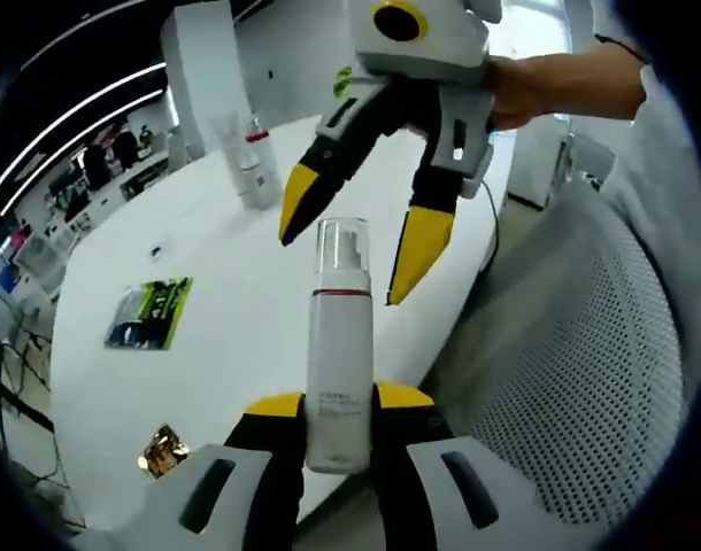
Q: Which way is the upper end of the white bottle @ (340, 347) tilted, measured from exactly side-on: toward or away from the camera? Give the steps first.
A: Ends: upper (340, 219); lower (339, 473)
Axis, lower to upper (right, down, forward): x=-0.01, y=-0.91, z=0.41
Result: away
